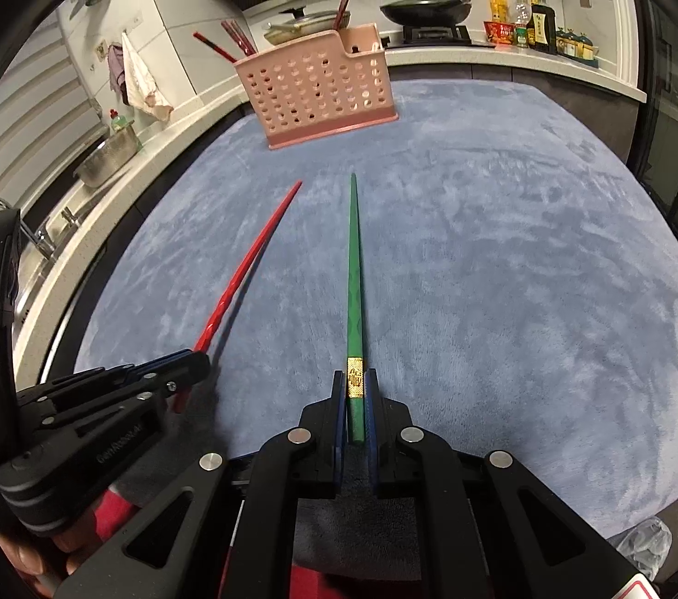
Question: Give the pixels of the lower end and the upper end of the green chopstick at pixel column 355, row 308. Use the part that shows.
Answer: column 356, row 443 and column 353, row 173

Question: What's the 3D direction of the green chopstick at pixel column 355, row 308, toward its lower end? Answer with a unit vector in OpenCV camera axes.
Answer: x=-0.03, y=0.75, z=-0.67

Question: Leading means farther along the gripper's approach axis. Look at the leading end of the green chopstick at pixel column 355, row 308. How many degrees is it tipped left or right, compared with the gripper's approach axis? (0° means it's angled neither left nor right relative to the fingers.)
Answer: 1 deg left

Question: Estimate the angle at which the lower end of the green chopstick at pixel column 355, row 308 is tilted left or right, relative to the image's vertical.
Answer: 1 deg right

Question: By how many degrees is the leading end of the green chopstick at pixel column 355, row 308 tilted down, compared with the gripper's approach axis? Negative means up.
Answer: -35

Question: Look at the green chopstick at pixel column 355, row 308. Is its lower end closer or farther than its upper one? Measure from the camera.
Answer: Closer

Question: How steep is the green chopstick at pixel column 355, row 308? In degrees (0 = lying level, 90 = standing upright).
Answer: 7 deg

